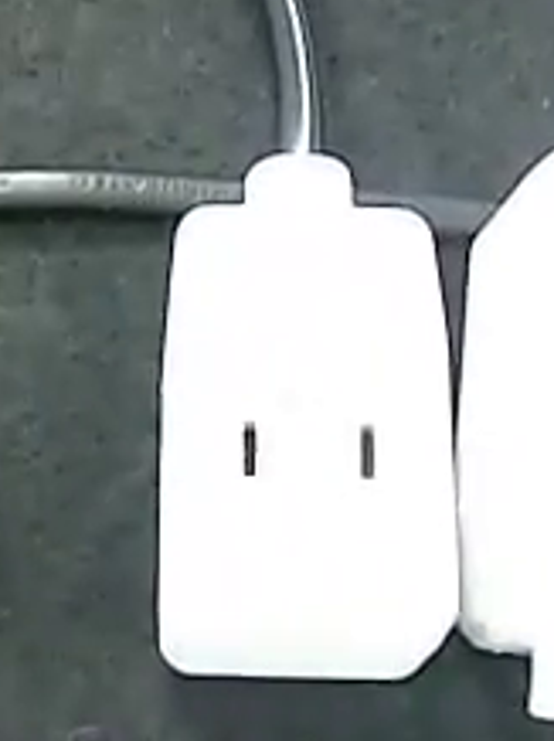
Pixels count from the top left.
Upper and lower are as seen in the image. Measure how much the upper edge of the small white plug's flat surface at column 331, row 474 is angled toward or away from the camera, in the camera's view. away from the camera by 18 degrees
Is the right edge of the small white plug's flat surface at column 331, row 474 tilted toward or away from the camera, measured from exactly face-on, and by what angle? away from the camera by 7 degrees
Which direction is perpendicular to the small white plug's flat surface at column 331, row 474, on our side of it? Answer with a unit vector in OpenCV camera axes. (0.08, -0.37, -0.92)
